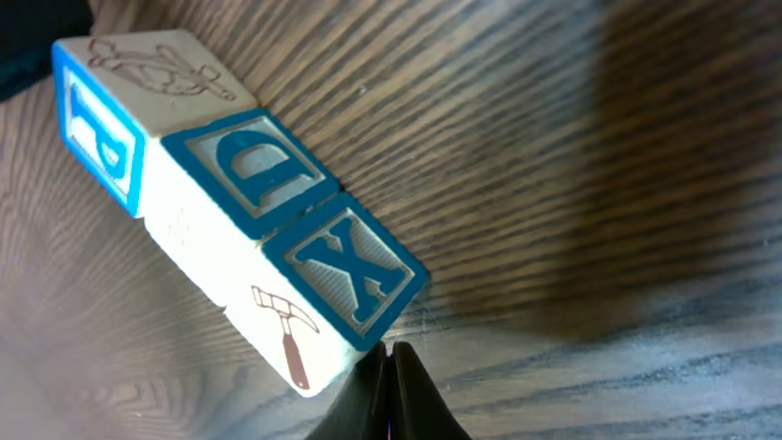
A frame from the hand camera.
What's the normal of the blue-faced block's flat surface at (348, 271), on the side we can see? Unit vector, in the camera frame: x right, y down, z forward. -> (0.51, -0.56, -0.65)
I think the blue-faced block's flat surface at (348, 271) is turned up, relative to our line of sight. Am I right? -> yes
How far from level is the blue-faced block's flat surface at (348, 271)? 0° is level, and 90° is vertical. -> 90 degrees
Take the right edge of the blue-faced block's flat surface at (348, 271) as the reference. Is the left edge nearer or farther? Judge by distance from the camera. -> nearer
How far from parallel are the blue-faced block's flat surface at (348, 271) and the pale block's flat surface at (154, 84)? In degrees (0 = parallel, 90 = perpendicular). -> 0 degrees
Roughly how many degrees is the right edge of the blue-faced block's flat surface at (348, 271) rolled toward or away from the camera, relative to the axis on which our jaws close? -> 30 degrees away from the camera
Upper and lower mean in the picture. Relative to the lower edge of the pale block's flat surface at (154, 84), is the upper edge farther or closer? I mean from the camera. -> farther
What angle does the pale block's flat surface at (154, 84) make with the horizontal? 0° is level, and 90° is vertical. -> 90 degrees
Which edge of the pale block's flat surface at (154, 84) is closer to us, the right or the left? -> the left edge
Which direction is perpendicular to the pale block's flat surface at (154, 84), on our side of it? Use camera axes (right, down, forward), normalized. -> (0.50, -0.56, -0.65)
